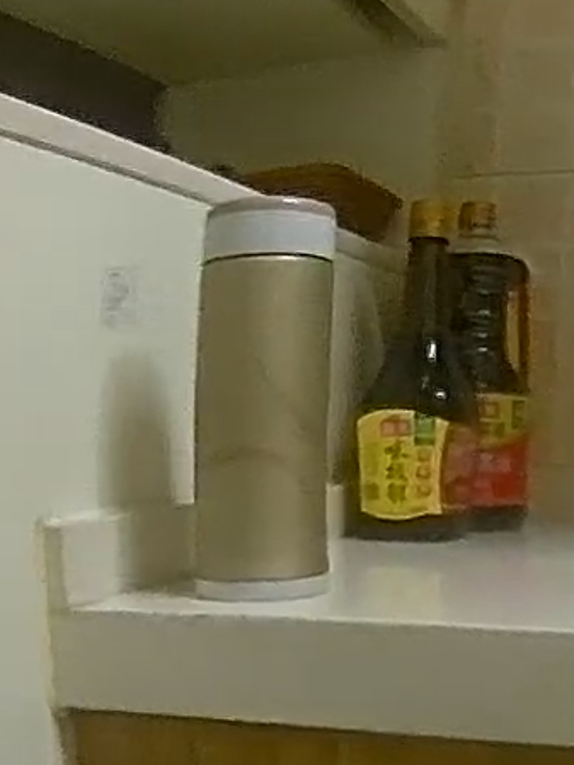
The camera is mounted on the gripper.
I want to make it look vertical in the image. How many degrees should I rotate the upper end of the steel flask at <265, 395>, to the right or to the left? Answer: turn it 2 degrees to the left
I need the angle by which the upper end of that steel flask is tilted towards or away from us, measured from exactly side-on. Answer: 3 degrees away from us
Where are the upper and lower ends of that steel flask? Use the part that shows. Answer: <277, 193> and <264, 598>
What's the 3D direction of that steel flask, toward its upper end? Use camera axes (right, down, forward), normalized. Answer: (0.01, -1.00, 0.07)
